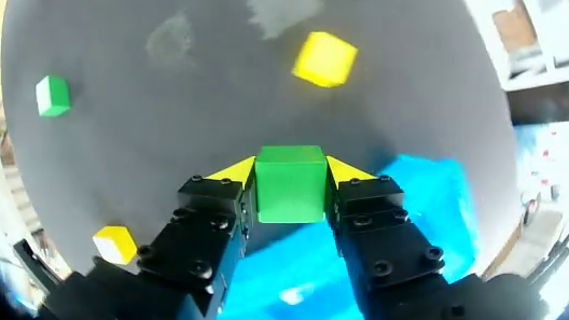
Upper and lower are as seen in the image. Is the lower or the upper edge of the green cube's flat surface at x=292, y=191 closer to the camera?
the upper edge
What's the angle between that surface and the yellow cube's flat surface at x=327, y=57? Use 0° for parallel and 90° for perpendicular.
10°
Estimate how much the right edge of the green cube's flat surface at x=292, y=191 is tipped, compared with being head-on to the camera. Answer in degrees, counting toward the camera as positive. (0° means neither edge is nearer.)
3
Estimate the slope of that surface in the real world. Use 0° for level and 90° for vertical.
12°
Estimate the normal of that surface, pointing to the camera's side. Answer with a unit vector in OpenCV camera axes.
x=-0.09, y=0.33, z=-0.94
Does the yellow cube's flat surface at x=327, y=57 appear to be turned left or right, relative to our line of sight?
right
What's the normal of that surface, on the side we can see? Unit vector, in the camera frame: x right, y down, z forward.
x=0.08, y=0.30, z=-0.95
